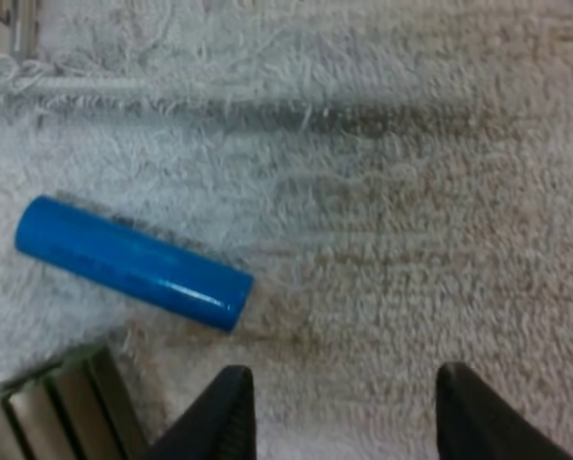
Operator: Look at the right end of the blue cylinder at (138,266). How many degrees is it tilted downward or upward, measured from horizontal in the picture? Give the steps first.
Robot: Ends: right (242,309); left (21,218)
Result: Down by 22 deg.
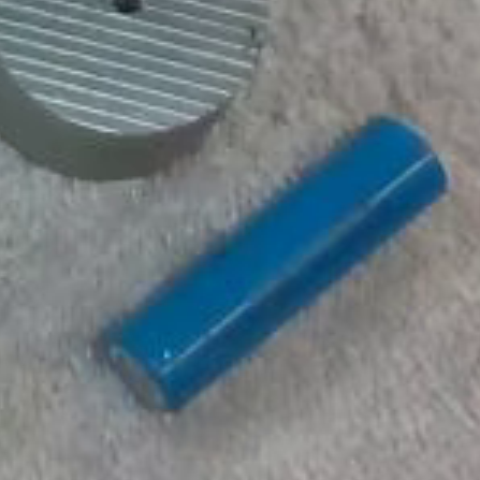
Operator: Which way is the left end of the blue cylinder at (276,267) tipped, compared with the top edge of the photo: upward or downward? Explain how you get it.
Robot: Ends: left (128,387); right (430,144)
Result: Down.
